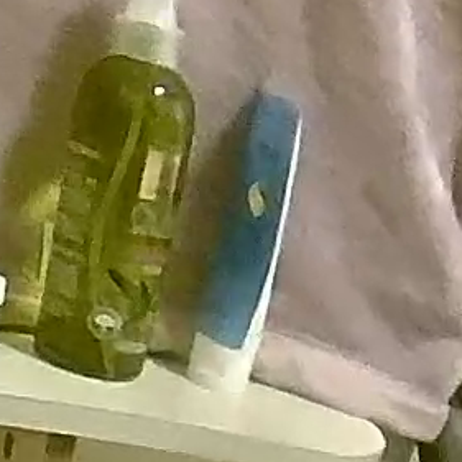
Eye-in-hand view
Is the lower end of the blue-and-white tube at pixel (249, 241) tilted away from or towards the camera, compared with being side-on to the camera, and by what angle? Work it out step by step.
Ends: lower (212, 388); upper (280, 95)
Axis, upper to lower (right, down, forward): [-0.26, 0.96, 0.02]
Result: 1 degree away

